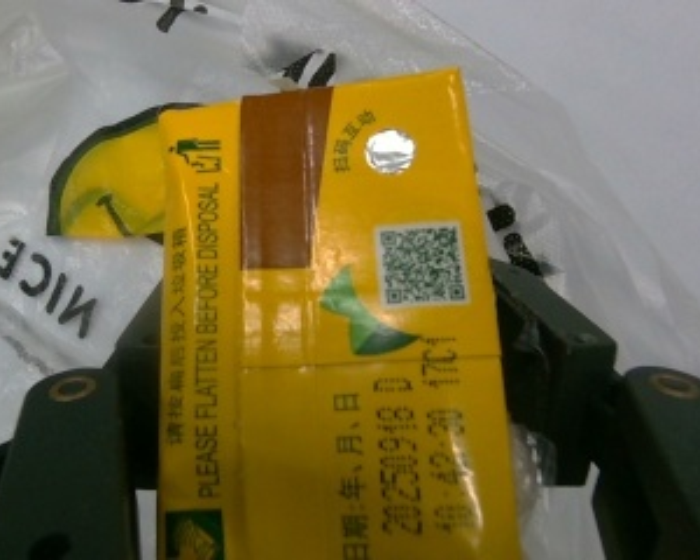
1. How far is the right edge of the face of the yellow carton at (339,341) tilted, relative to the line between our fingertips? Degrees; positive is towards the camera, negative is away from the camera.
7
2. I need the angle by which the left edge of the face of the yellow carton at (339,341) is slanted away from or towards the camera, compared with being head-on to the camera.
3 degrees away from the camera
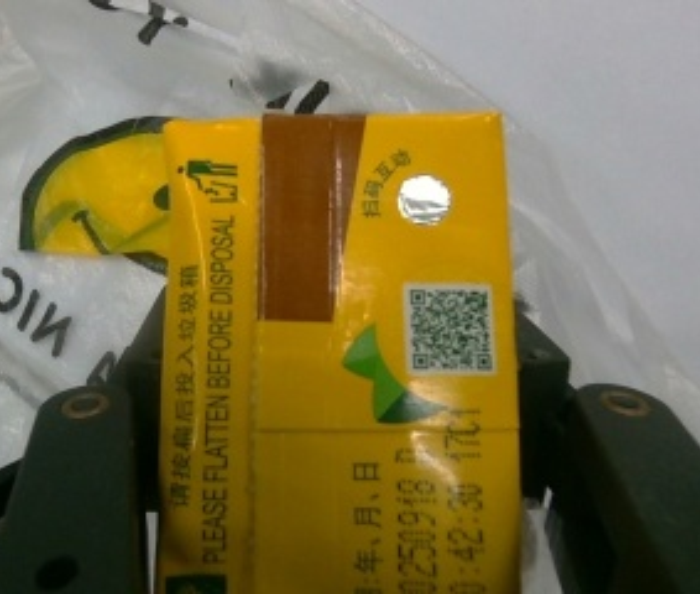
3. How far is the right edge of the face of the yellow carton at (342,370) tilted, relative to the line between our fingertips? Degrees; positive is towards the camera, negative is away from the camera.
3
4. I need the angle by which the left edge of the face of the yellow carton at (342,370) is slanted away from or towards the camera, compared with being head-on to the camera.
3 degrees towards the camera
